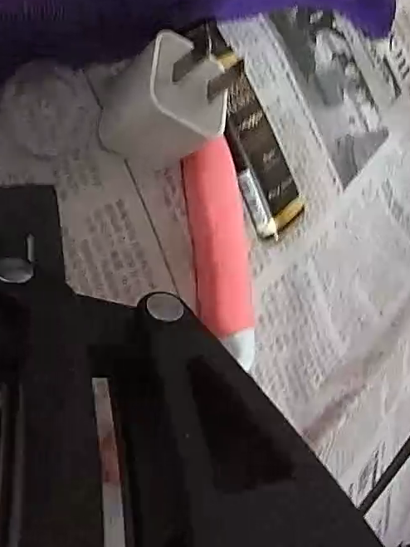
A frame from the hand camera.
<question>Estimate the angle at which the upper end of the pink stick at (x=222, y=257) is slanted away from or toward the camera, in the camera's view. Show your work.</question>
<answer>Ends: upper (x=200, y=143); lower (x=231, y=372)
Axis, lower to upper (right, down, forward): [-0.20, -0.98, 0.01]
Result: Away by 2 deg.</answer>
